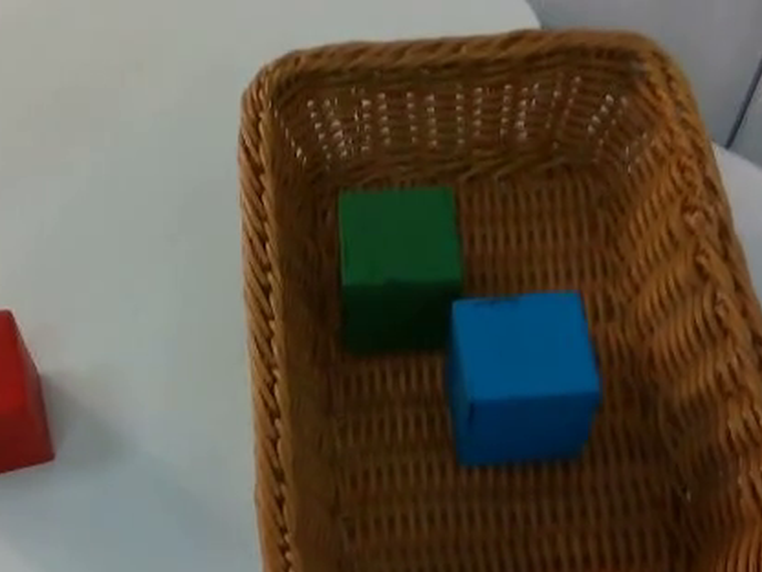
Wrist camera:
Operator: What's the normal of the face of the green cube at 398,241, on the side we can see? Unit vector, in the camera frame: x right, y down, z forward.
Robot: [0.04, -0.60, -0.80]
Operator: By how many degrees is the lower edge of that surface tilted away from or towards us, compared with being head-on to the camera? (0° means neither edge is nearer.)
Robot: towards us by 39°
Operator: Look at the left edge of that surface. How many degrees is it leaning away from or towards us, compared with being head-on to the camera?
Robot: towards us by 4°
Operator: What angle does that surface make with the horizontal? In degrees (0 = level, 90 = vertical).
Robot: 0°
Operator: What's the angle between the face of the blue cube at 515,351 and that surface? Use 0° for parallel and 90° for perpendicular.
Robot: 1°
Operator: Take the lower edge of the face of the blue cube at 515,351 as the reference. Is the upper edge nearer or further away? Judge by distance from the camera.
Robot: further away
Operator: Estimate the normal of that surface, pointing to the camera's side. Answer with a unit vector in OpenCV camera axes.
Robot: [0.04, -0.62, -0.78]
